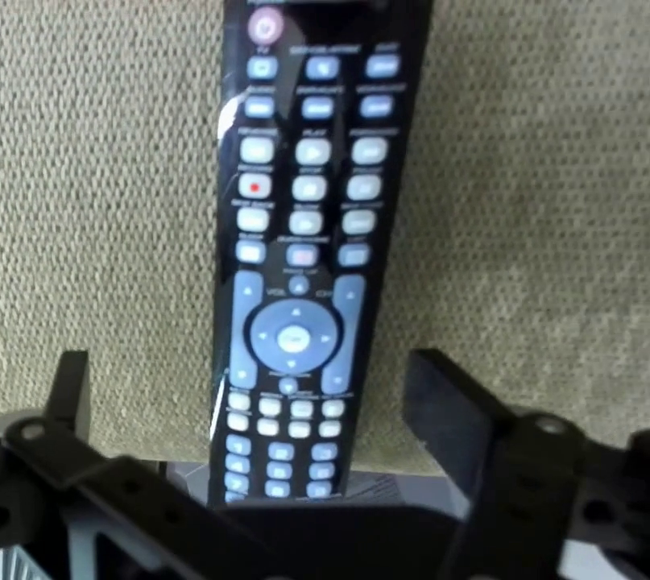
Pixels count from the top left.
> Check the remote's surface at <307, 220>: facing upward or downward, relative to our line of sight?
Down.
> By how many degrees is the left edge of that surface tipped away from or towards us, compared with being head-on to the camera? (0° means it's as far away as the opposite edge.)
9° towards.
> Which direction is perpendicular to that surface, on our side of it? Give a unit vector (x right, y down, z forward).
x=0.17, y=0.48, z=-0.86
